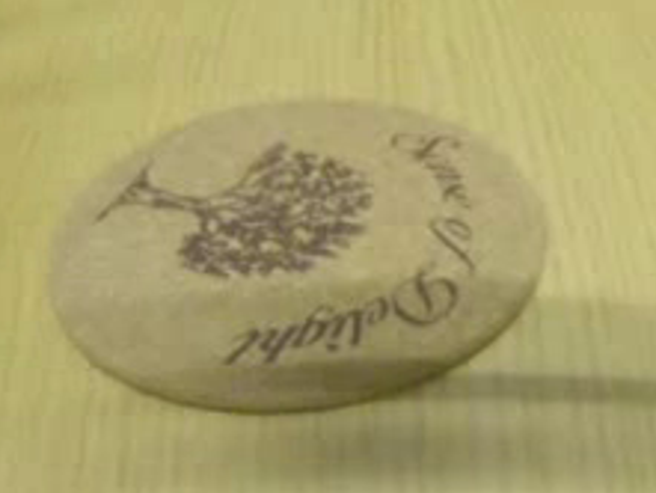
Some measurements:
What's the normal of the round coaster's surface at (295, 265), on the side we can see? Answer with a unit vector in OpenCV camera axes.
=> (-0.05, -0.66, -0.75)
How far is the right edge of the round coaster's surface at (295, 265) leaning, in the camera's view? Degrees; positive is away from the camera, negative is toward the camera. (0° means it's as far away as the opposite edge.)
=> -6
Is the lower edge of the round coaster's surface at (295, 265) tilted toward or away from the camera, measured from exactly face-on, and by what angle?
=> Toward by 40°.
